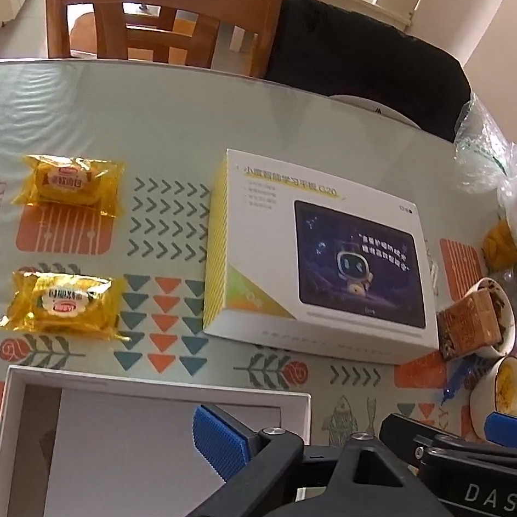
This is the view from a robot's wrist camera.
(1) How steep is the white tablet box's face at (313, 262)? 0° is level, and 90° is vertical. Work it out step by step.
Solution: Normal (right, down, forward): x=0.34, y=-0.45, z=-0.83
Up: x=0.34, y=-0.45, z=-0.83
Result: 0°
